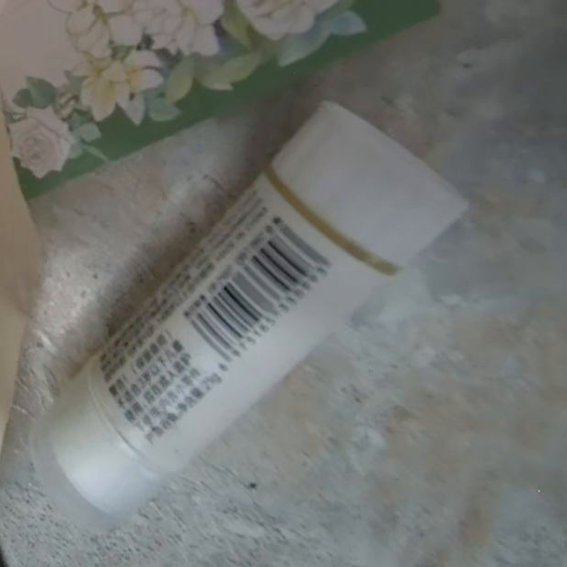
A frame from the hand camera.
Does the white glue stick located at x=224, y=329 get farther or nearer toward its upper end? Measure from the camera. Nearer
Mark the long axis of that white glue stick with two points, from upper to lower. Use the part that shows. x=403, y=148 and x=54, y=502
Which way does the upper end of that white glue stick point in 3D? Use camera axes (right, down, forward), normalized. x=0.67, y=-0.70, z=-0.23
